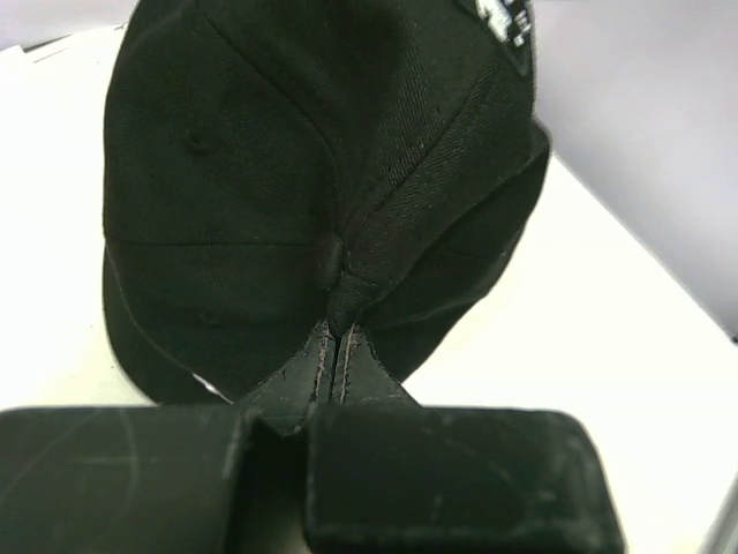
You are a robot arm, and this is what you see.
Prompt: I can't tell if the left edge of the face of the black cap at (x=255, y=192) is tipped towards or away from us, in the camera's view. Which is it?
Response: away from us

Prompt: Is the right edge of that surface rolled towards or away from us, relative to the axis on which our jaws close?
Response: towards us

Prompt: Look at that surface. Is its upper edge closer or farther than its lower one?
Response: closer

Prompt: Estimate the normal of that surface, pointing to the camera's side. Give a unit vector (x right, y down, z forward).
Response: x=-0.29, y=0.28, z=-0.91

